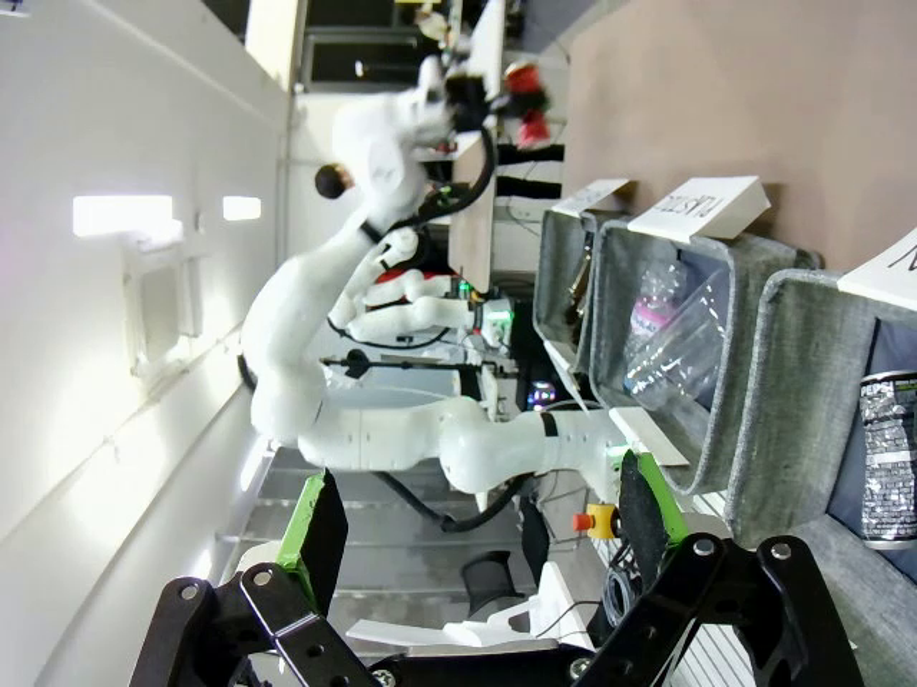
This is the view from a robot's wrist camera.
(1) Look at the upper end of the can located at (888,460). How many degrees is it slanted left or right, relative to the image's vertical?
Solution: 3° right.
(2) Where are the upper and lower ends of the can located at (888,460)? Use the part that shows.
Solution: (889,372) and (879,548)
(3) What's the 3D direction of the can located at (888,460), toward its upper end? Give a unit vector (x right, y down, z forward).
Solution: [-0.10, -0.99, 0.00]
